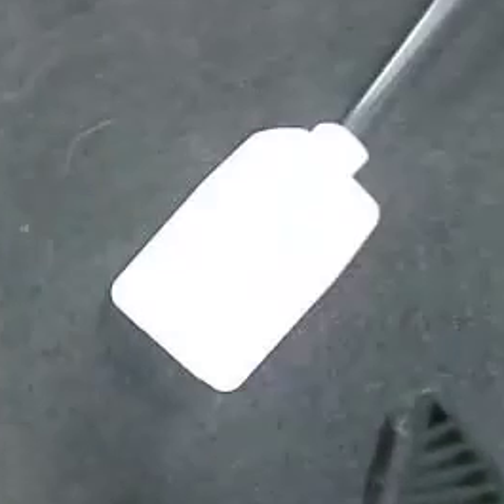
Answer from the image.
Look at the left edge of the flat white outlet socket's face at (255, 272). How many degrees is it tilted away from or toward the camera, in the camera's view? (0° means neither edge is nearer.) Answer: 22 degrees toward the camera
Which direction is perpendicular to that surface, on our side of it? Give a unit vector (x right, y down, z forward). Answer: [0.37, 0.12, -0.92]
